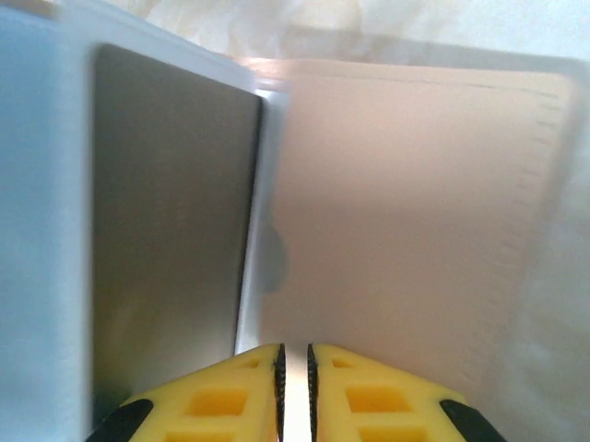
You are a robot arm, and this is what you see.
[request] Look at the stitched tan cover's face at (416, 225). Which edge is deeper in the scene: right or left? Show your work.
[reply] Normal (right, down, forward): [-0.67, 0.02, -0.74]
Result: The left edge
